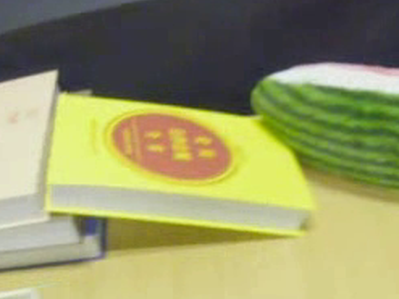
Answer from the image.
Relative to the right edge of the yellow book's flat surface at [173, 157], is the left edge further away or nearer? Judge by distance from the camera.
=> Nearer
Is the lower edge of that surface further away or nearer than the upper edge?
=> Nearer
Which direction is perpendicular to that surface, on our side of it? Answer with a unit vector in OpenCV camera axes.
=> [0.24, -0.81, -0.53]
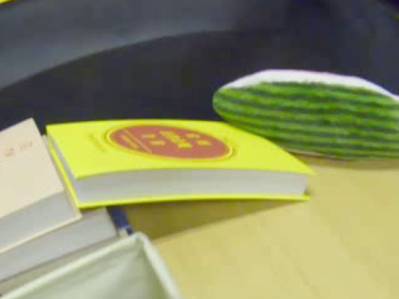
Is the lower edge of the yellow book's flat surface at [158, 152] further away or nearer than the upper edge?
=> Nearer
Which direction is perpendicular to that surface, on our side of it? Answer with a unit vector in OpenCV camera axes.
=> [0.12, -0.93, -0.35]
